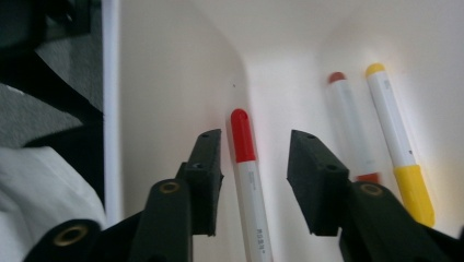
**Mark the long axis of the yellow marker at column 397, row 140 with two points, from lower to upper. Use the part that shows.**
column 424, row 226 and column 373, row 64

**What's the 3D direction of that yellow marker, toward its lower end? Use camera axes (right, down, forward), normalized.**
[0.15, 0.96, -0.22]

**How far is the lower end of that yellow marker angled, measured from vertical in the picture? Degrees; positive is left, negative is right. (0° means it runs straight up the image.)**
-17

